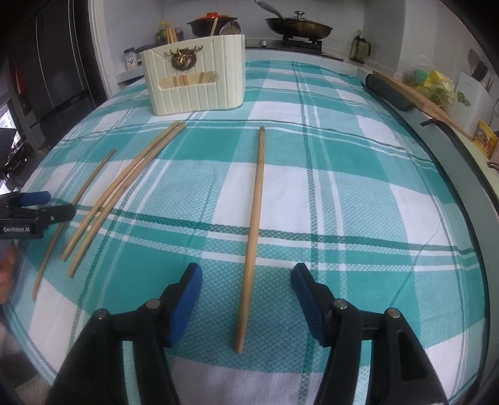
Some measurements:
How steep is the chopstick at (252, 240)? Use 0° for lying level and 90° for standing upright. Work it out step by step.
Ends: lower (238, 353); upper (263, 126)
Axis, upper to lower (right, down, forward): (-0.10, 0.77, -0.63)
Up: (0.00, -0.63, -0.78)
Result: 0 deg
